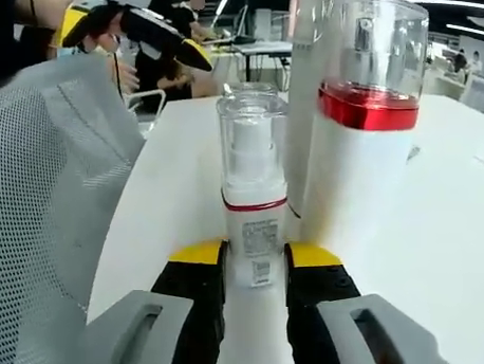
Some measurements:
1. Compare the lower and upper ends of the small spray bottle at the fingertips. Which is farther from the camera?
Lower.
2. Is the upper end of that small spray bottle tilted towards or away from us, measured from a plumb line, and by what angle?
Away by 12°.
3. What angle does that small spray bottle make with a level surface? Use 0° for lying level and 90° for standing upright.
77°.
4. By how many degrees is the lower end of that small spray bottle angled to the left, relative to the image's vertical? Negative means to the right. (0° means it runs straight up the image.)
-4
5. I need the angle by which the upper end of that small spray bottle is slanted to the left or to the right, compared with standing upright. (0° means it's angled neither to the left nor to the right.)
Left by 3°.
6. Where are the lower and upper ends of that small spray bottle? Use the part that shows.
(259, 286) and (245, 92)
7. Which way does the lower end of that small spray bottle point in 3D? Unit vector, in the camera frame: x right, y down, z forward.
x=0.08, y=0.91, z=0.40
